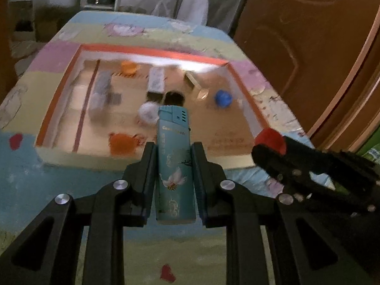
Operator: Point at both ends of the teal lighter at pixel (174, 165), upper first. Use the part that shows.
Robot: (174, 105) and (175, 224)
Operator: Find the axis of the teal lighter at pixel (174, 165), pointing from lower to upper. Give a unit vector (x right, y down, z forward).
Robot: [-0.05, -0.87, 0.48]
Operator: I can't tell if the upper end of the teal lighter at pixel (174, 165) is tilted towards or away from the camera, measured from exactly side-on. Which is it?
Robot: away
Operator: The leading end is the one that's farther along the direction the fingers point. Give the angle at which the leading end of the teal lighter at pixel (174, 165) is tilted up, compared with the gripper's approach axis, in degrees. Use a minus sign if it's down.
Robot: 33
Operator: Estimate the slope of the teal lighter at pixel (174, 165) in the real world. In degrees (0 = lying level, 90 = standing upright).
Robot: 8°
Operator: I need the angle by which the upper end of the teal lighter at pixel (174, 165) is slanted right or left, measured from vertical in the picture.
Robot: left by 1°
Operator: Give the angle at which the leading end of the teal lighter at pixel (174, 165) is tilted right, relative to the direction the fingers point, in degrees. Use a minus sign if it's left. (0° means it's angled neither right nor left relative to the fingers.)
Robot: 0
